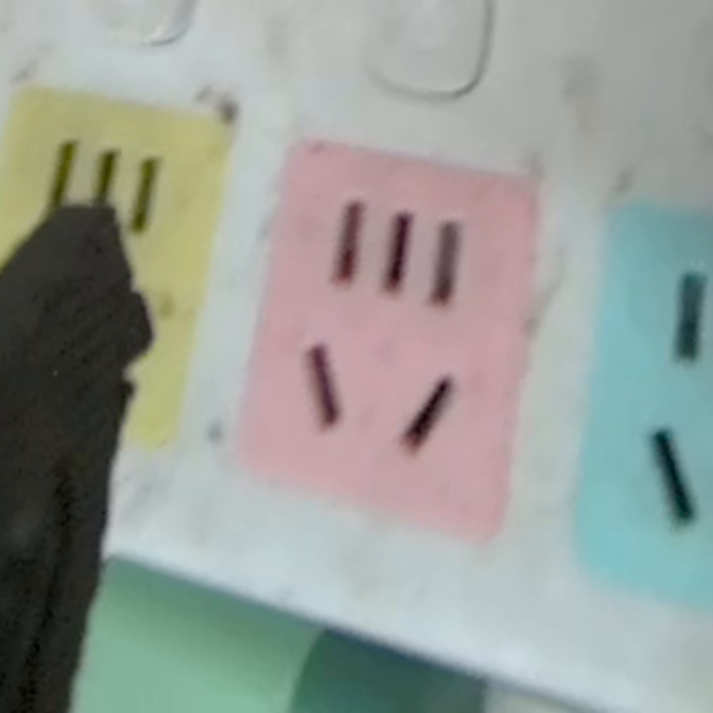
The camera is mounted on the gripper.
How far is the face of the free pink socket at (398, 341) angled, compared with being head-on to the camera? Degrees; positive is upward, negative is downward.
-8

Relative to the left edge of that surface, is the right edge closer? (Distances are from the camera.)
yes

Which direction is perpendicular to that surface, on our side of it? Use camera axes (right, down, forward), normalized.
[-0.44, 0.14, -0.89]

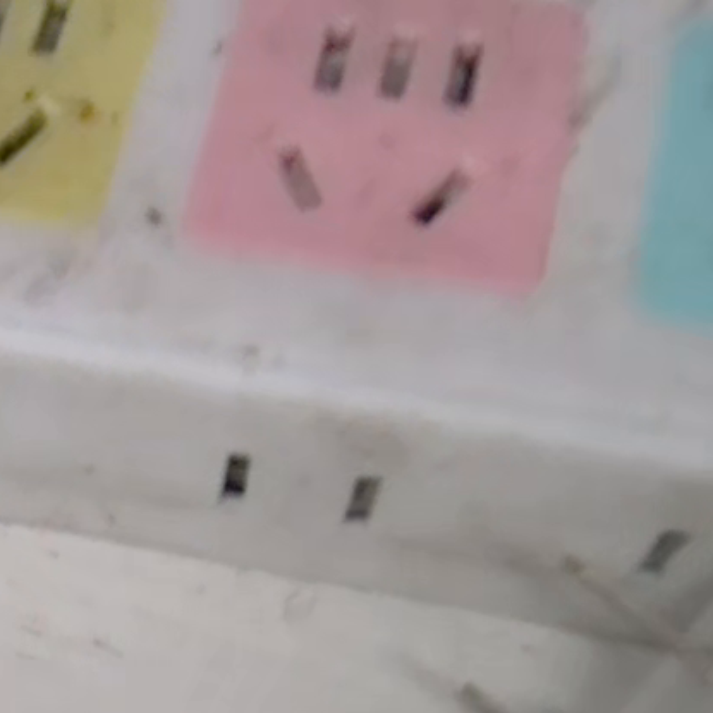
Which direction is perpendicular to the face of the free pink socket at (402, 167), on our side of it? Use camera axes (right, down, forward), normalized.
[0.16, -0.66, -0.73]

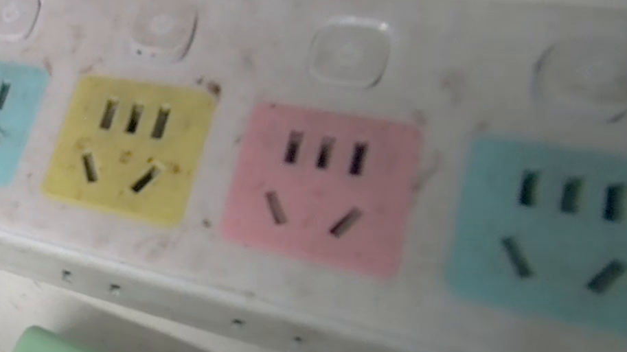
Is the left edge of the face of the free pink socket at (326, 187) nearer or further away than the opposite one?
nearer

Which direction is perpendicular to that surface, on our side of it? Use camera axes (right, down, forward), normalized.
[0.30, -0.47, -0.83]

